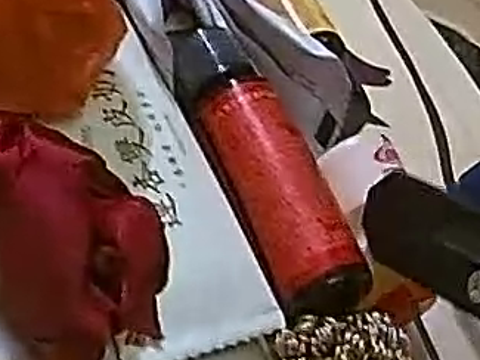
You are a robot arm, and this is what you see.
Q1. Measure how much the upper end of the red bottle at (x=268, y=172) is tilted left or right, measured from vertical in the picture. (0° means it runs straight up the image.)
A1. Left by 28°

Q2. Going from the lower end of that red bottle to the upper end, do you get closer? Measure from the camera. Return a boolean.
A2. False

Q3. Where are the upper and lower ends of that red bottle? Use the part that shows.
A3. (x=184, y=30) and (x=340, y=320)

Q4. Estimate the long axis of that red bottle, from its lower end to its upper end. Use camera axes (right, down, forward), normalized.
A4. [-0.45, -0.76, 0.47]

